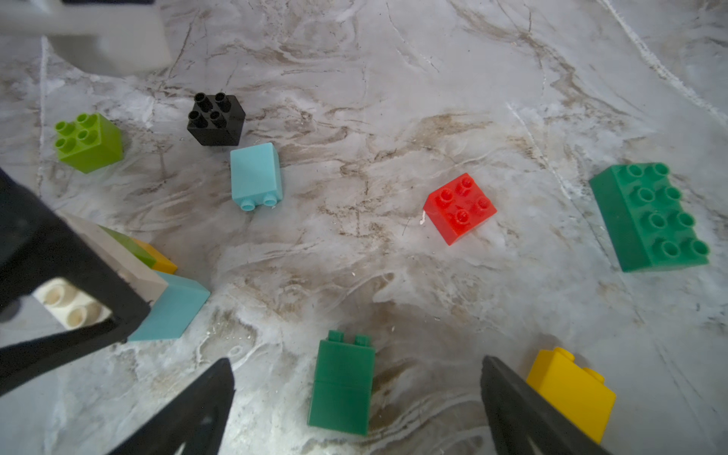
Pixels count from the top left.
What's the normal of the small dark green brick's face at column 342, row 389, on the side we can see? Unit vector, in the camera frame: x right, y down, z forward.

(-0.02, -0.35, -0.94)

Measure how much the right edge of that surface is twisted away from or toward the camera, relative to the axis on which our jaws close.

Toward the camera by 2 degrees.

